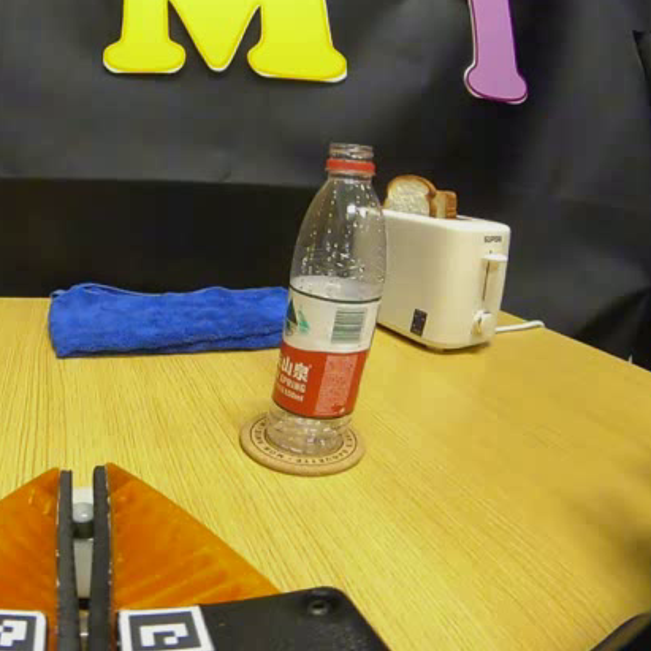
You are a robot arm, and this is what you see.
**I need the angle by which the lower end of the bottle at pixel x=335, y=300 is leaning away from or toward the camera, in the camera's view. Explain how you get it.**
Ends: lower x=301, y=454; upper x=348, y=144
Axis, upper to lower (right, down, forward): (-0.14, 0.96, 0.24)
Result: Away from the camera by 12 degrees.

